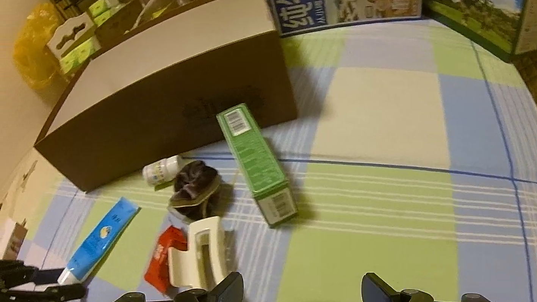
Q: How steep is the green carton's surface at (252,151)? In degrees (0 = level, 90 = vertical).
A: 1°.
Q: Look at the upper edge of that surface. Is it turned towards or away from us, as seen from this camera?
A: Away.
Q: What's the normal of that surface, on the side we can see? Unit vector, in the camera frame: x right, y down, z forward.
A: x=-0.25, y=-0.64, z=-0.72
